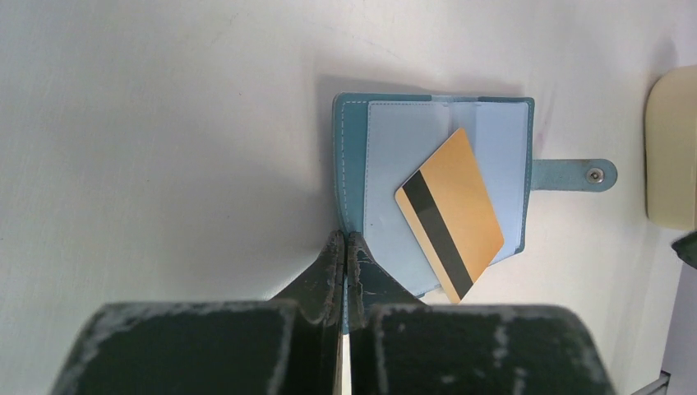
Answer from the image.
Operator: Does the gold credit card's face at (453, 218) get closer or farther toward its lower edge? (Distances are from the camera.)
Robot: Farther.
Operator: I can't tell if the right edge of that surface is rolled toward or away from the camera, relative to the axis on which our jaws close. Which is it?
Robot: Away from the camera.
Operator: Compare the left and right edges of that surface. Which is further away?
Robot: The right edge.
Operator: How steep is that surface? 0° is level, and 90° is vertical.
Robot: 3°.
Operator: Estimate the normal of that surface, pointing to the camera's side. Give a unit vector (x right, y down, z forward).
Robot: [0.55, 0.15, -0.82]
